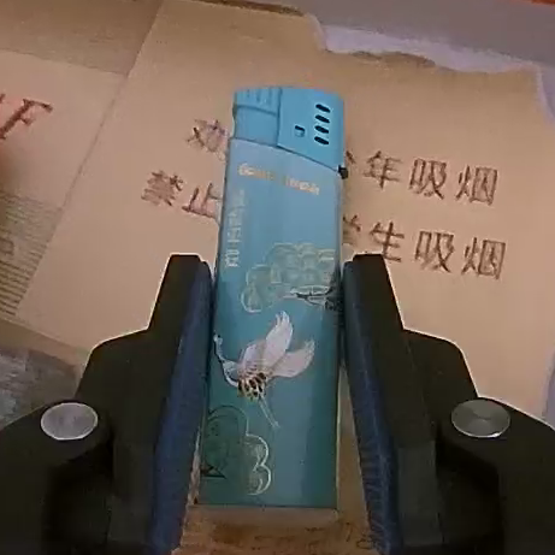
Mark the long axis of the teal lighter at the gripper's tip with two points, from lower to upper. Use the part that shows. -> x=271, y=510 and x=284, y=87
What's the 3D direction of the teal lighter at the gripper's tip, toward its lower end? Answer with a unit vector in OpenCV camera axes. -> [-0.03, 0.94, -0.34]
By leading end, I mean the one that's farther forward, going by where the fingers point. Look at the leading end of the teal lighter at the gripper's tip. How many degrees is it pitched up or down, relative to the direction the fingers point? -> Up by 41°.
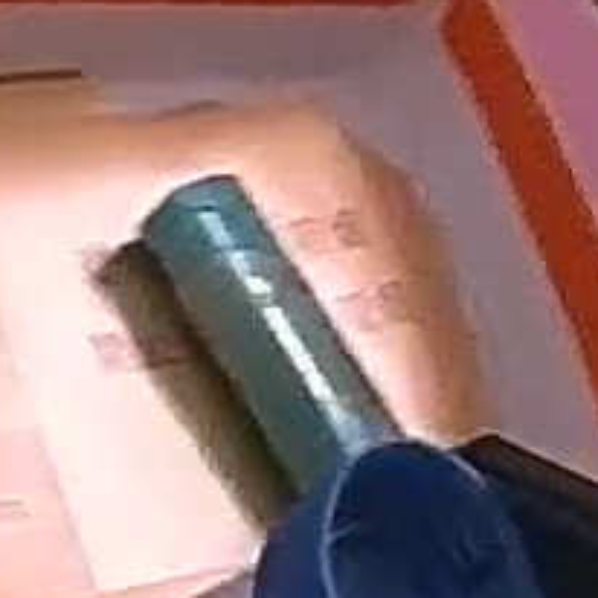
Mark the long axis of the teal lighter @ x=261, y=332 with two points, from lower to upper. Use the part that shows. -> x=341, y=480 and x=176, y=187
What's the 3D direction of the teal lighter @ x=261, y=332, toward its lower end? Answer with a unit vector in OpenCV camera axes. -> [0.54, 0.84, -0.09]
